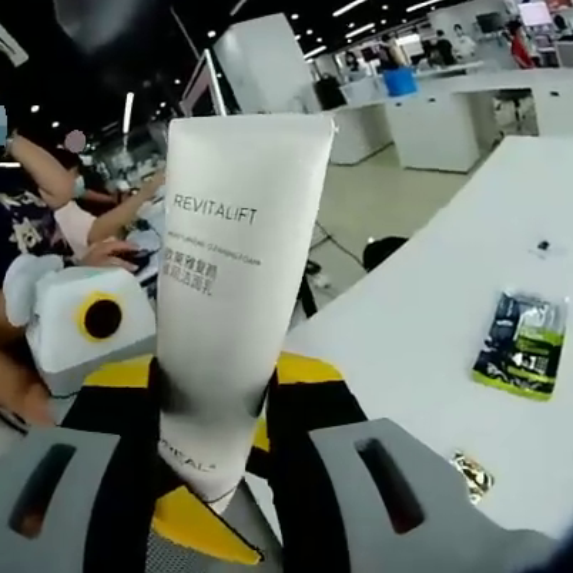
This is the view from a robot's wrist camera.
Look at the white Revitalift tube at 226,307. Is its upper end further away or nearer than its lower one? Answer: Nearer
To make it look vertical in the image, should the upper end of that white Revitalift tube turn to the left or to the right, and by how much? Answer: Turn it 8° to the left
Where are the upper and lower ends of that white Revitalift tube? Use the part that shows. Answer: 250,102 and 195,507
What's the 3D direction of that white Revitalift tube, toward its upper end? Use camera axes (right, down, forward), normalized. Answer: (0.17, -0.93, -0.34)
